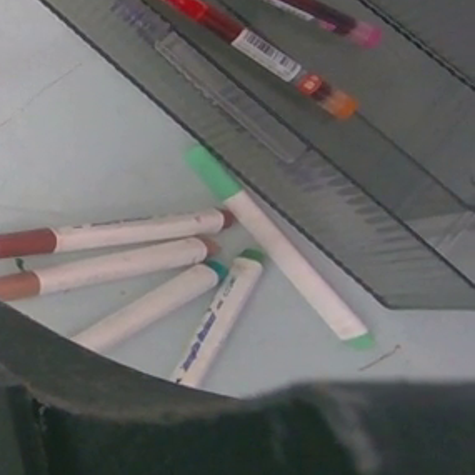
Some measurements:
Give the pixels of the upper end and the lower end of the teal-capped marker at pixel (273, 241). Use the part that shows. (191, 148) and (367, 348)
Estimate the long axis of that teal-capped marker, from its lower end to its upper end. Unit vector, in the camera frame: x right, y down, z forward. (-0.58, -0.80, -0.17)
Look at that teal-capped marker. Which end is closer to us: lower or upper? Upper.
